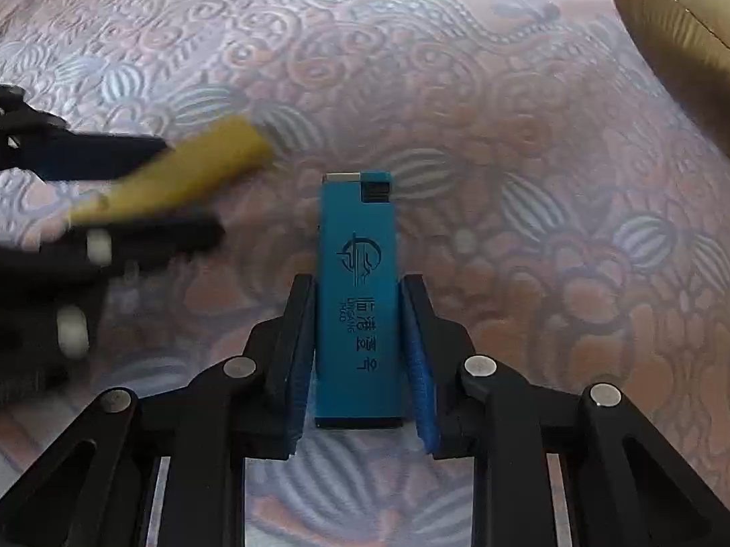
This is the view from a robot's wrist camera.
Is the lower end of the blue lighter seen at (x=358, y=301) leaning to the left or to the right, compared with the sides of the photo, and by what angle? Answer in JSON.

{"direction": "right", "degrees": 2}

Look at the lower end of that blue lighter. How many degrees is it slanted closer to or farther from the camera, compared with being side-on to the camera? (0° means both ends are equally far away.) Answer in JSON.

{"direction": "closer", "degrees": 21}

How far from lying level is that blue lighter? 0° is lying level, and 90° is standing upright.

0°

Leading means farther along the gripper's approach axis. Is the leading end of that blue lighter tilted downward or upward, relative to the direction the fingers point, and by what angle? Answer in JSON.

{"direction": "up", "degrees": 40}

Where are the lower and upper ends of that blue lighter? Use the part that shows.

(x=363, y=429) and (x=354, y=171)

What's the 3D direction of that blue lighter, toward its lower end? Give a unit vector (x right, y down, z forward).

x=0.04, y=0.92, z=-0.38

